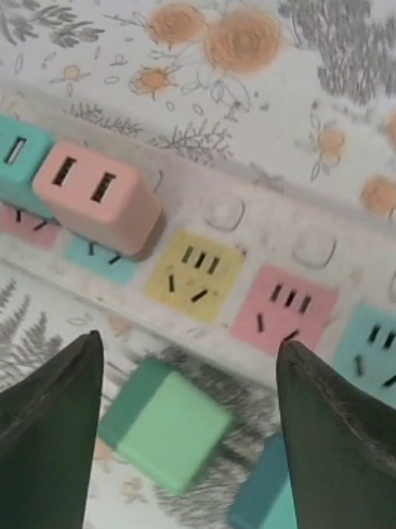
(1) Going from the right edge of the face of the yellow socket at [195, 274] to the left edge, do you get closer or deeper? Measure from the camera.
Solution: Deeper.
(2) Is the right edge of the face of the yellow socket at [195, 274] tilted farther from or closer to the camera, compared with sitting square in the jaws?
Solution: Closer.
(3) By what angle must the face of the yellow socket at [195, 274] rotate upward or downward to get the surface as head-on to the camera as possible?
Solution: Turn it down by 18°.
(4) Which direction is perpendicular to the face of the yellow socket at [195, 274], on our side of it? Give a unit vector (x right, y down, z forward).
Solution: (-0.18, -0.31, -0.93)
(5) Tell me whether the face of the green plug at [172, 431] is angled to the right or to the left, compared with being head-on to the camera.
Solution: Left.
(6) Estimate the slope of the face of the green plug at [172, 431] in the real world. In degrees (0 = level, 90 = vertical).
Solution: 2°.
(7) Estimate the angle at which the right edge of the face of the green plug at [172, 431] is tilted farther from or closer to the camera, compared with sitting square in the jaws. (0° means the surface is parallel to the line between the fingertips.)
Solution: Closer by 9°.
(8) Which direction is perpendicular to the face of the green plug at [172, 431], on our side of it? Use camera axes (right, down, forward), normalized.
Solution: (-0.15, -0.30, -0.94)
